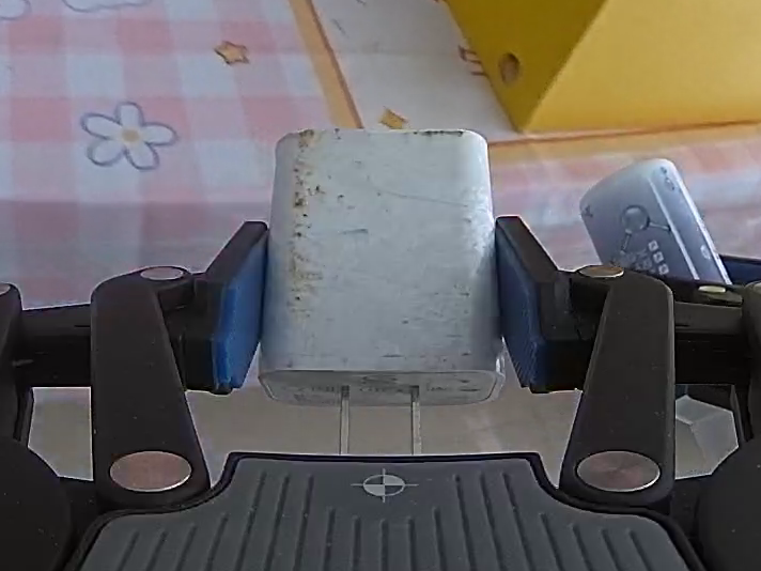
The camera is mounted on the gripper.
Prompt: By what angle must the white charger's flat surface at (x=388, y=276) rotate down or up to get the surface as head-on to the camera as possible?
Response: turn it 21° down

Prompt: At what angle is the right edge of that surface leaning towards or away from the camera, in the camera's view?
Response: 1° towards

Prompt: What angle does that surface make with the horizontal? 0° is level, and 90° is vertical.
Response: 24°

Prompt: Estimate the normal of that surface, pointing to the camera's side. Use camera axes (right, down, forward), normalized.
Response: x=-0.03, y=-0.34, z=-0.94

